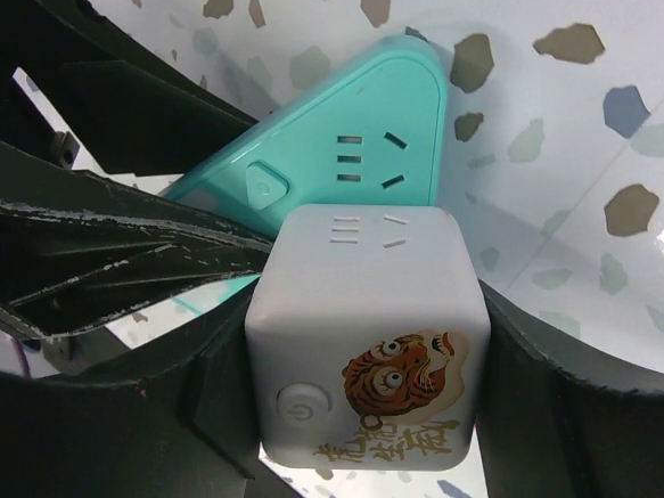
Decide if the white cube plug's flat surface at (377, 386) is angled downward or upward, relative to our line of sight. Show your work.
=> Normal (right, down, forward): [-0.08, 0.44, -0.89]
Result: Downward.
